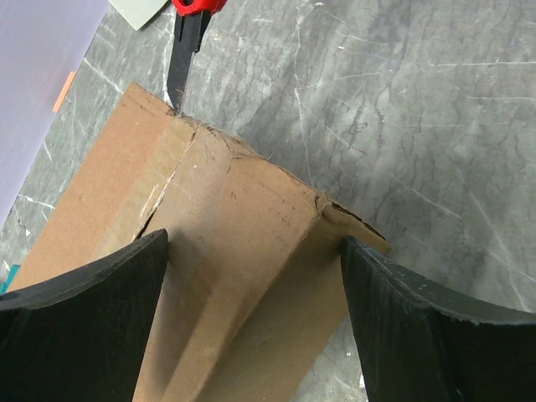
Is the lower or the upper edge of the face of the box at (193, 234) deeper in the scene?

Upper

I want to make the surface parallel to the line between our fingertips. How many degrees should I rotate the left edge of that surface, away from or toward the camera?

Turn it toward the camera by 29 degrees

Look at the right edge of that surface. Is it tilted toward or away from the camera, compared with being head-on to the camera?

Toward

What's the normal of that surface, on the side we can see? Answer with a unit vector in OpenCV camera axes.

[-0.49, -0.26, -0.83]

